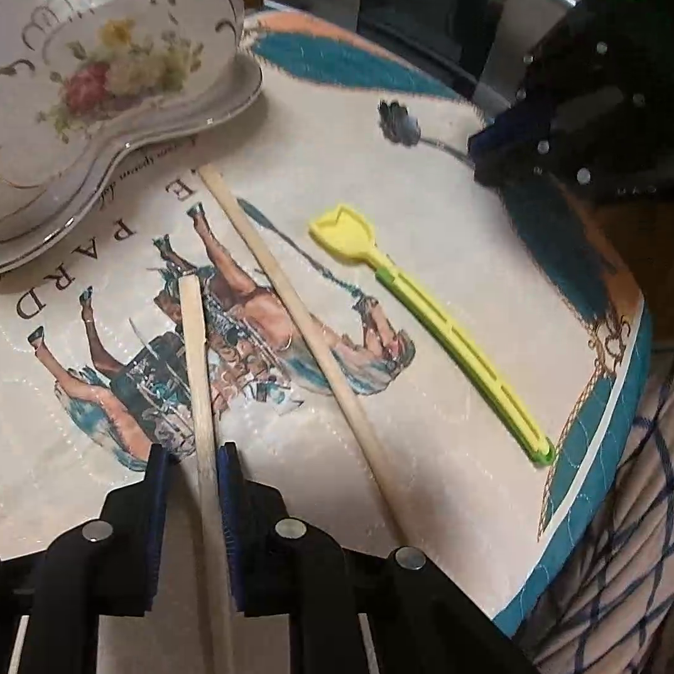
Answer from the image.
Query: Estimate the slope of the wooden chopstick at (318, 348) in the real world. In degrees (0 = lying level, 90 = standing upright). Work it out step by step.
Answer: Ends: upper (203, 165); lower (410, 541)
Axis, lower to upper (right, down, forward): [-0.49, -0.84, 0.22]
Up: [0.21, -0.35, -0.91]
Result: 0 degrees.
